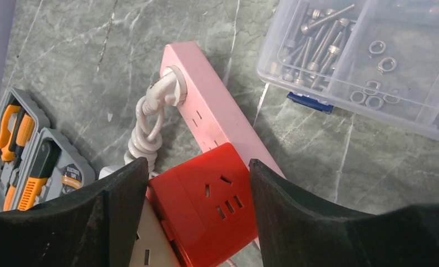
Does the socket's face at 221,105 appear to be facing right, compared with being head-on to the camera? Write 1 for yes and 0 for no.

1

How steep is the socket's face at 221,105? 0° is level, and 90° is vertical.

53 degrees

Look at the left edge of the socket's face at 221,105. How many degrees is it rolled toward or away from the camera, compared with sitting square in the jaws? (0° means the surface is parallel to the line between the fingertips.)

16 degrees toward

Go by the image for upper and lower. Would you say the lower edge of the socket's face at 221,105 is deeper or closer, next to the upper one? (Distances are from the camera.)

Closer

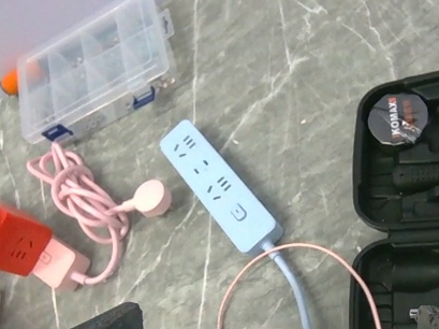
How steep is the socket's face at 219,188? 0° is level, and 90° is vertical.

0 degrees

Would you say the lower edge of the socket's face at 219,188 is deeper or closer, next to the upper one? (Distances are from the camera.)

Closer

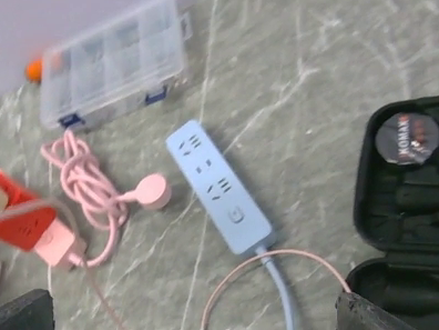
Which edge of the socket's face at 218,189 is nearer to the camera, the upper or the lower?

Lower

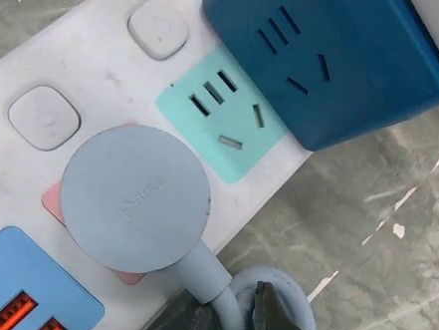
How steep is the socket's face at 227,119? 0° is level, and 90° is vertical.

5 degrees

